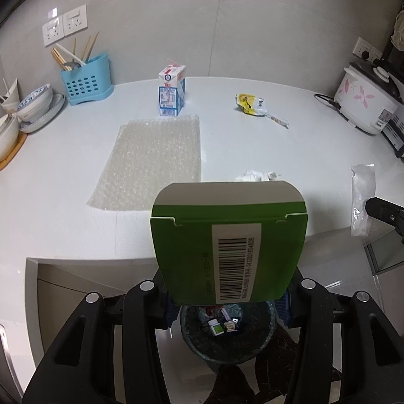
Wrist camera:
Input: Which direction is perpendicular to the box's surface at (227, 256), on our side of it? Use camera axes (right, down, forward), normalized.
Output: [-0.07, 0.45, -0.89]
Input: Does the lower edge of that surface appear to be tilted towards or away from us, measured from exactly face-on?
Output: away
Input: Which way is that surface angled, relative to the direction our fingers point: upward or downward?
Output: down
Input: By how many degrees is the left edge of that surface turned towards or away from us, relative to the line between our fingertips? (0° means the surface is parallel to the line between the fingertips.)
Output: towards by 2 degrees
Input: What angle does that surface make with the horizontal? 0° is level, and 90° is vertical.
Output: 57 degrees
